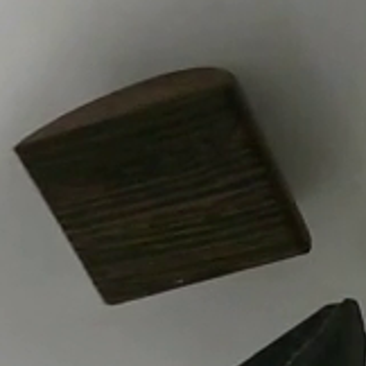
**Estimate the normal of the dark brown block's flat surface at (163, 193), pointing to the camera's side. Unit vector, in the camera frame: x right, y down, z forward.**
x=-0.32, y=0.44, z=-0.84

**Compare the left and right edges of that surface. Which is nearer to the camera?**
right

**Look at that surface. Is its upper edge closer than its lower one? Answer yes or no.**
yes

